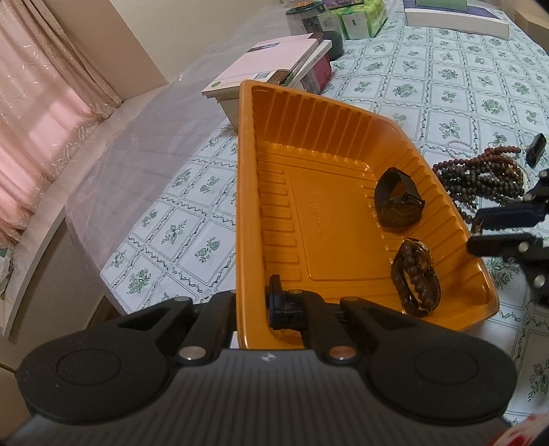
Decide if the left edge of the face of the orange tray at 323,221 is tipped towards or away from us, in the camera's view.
Towards.
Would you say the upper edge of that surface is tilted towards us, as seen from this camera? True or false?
False.
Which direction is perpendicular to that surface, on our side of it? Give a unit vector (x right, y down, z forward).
(0.26, -0.60, -0.76)
